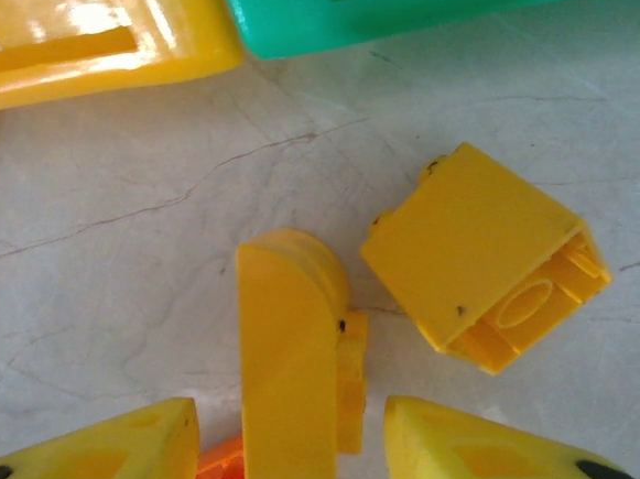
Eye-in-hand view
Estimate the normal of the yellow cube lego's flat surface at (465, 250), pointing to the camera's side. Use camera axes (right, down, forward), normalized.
x=-0.60, y=-0.38, z=-0.71
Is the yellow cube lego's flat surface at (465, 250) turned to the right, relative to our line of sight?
No
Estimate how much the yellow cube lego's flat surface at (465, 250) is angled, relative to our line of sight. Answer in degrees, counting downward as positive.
-22
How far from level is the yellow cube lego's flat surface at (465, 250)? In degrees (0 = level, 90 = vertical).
43 degrees
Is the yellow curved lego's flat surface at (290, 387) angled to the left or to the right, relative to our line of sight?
Left
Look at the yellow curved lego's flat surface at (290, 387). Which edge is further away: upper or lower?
Lower
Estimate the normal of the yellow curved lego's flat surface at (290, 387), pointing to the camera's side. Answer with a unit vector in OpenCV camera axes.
x=-0.14, y=0.13, z=-0.98
